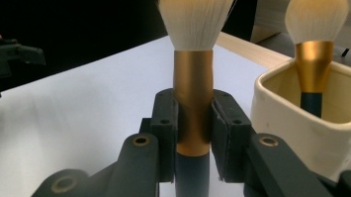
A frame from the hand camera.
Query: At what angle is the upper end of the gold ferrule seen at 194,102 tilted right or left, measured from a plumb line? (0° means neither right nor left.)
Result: right by 4 degrees
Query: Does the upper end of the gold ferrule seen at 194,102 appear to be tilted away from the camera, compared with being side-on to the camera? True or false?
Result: false
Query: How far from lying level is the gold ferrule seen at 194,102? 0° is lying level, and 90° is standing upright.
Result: 73 degrees
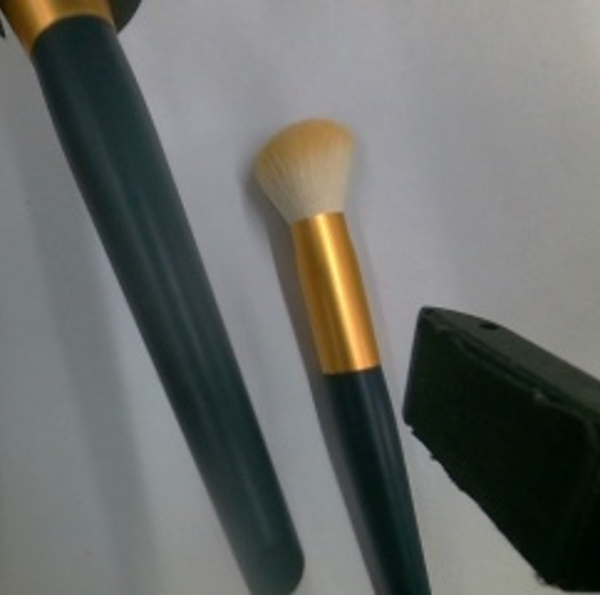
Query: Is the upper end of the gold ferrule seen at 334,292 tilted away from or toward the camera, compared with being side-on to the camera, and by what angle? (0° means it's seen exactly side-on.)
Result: toward the camera by 2 degrees
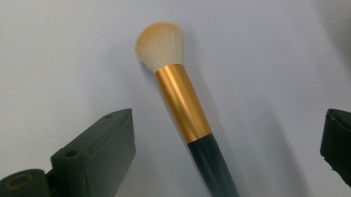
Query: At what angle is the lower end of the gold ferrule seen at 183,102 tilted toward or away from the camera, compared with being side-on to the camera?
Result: toward the camera by 6 degrees
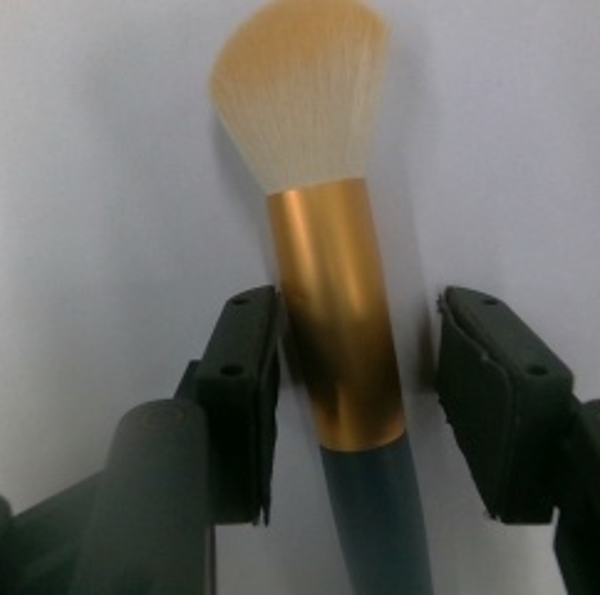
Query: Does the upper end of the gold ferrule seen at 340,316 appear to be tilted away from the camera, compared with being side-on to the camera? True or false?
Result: false
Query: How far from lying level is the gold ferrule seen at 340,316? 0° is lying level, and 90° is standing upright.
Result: 1 degree
